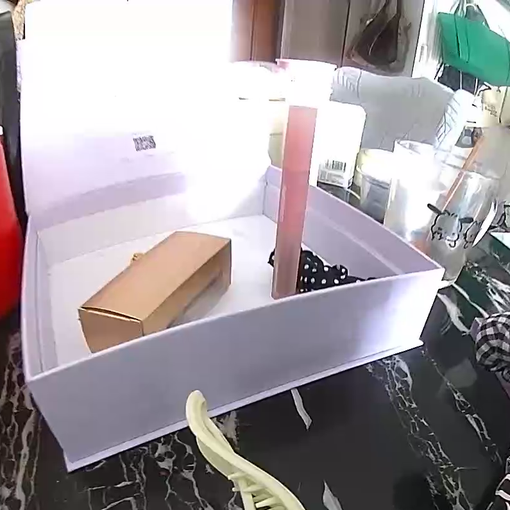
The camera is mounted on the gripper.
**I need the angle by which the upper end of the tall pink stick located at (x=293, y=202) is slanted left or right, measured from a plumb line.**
0 deg

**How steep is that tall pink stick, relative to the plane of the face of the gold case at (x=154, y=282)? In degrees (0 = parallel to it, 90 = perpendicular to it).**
88 deg

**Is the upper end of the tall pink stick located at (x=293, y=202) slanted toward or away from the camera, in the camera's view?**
toward the camera

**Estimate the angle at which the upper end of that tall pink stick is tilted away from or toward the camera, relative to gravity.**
away from the camera by 1 deg

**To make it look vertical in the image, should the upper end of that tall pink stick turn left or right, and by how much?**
turn it left by 6 deg

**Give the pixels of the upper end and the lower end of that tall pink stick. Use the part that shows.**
(x=303, y=106) and (x=283, y=300)

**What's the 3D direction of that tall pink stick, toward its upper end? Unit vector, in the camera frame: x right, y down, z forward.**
(0.04, -0.89, -0.45)

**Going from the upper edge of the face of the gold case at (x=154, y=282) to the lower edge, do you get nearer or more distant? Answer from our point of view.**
nearer

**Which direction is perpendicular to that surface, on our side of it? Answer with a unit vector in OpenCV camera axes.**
(0.06, -0.88, -0.47)

